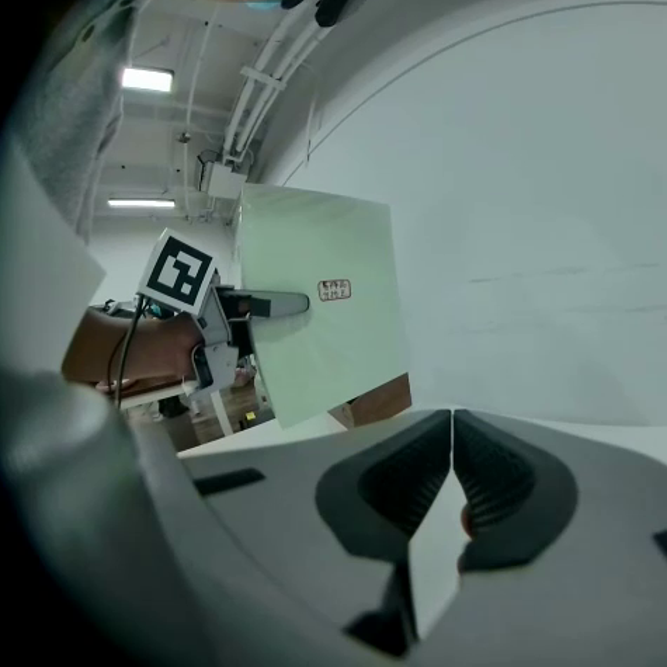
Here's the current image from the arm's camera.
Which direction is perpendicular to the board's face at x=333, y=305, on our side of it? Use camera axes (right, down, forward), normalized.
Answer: [0.38, 0.11, -0.92]
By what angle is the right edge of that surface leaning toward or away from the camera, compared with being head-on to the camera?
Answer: 23° away
